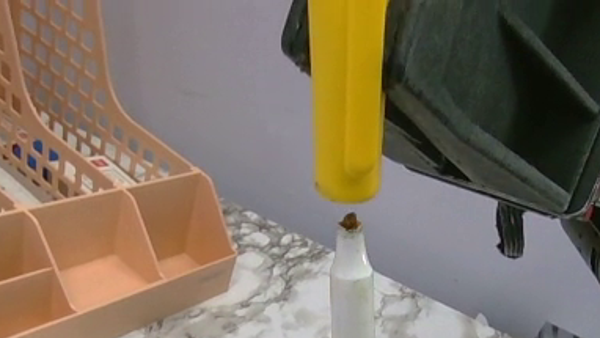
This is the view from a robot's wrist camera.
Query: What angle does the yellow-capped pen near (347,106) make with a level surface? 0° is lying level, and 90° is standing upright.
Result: 67 deg
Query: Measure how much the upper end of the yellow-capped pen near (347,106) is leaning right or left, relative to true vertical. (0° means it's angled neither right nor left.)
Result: Left by 22 deg
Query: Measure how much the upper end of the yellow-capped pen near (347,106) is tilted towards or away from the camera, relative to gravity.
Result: Away from the camera by 5 deg
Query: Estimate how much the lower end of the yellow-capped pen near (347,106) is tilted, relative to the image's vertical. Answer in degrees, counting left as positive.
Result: -2
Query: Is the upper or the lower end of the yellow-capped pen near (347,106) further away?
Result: The lower end
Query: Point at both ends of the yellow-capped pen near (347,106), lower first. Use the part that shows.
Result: (351,201) and (342,0)
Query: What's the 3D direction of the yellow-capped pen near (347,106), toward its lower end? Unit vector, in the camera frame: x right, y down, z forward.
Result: x=0.07, y=0.95, z=0.30
